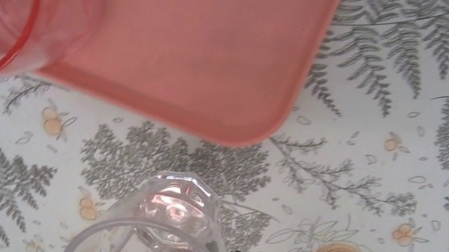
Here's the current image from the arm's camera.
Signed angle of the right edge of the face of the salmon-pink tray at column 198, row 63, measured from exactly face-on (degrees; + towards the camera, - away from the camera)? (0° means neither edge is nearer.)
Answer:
5
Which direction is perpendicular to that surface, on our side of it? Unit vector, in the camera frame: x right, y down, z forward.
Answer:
(-0.02, 0.16, -0.99)
